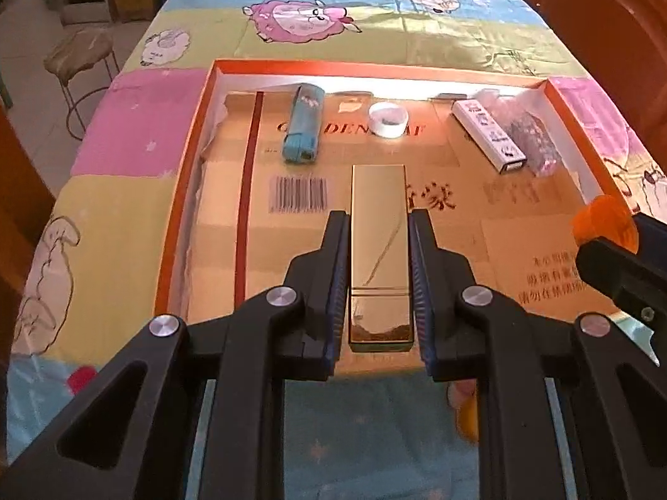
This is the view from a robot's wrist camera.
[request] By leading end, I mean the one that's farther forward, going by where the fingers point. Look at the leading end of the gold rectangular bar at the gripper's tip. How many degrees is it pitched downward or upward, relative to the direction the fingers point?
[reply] Upward by 34 deg.
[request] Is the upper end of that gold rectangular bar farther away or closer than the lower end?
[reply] Farther away.
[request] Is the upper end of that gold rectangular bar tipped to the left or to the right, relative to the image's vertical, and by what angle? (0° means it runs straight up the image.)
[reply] To the left by 3 deg.
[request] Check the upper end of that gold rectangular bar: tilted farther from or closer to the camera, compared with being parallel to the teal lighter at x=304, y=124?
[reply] Closer to the camera.
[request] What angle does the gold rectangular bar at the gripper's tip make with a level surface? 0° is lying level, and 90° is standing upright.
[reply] 7 deg.
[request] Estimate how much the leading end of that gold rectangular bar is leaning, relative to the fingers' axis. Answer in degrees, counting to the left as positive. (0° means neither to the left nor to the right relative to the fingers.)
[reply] 3
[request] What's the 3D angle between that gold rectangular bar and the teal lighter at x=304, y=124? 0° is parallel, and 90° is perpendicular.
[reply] 11 deg.
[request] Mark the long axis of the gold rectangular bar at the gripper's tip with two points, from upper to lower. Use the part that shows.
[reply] x=374, y=164 and x=384, y=351
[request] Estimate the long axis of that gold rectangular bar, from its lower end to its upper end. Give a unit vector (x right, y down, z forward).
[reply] [0.01, -0.93, 0.38]
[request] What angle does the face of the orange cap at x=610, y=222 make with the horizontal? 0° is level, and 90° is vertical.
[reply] 21 deg.
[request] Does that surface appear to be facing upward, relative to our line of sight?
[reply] Yes.
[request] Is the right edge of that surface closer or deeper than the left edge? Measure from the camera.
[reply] Deeper.
